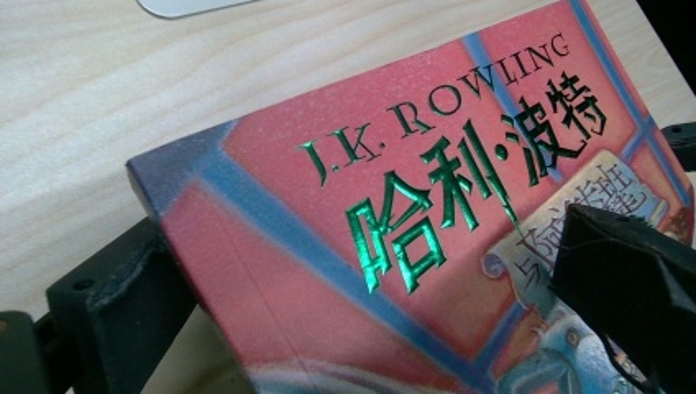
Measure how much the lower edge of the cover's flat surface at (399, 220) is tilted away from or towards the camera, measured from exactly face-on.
12° towards the camera
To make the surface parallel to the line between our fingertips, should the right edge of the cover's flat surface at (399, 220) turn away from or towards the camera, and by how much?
turn it 21° towards the camera
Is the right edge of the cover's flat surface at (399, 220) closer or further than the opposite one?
further
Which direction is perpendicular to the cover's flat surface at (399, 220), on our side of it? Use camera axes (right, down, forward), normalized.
[0.36, -0.23, -0.90]
